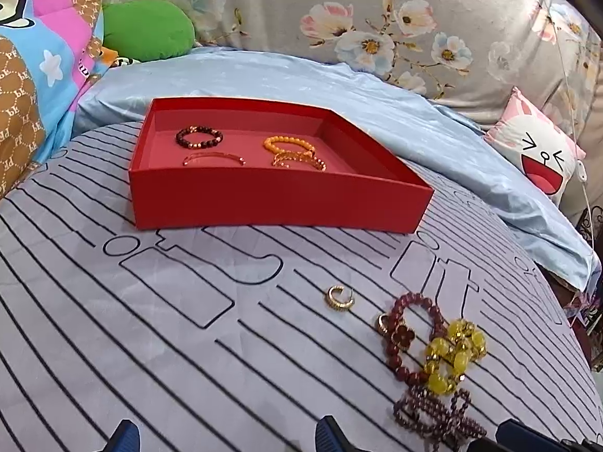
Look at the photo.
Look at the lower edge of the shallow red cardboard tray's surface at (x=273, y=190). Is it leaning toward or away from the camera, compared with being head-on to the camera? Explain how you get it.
Normal (right, down, forward): x=0.28, y=0.61, z=-0.74
Result: away
